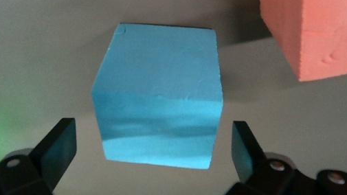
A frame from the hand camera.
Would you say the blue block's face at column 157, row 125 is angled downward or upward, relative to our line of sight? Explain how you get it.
Normal (right, down, forward): (-0.05, 0.73, -0.68)
Result: down

